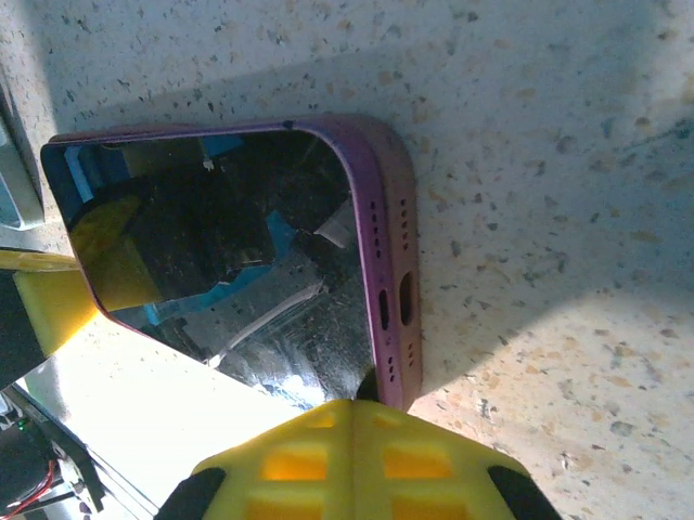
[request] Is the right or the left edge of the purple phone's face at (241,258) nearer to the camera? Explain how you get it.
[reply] Normal (right, down, forward): [-0.58, 0.30, -0.76]
Result: The right edge.
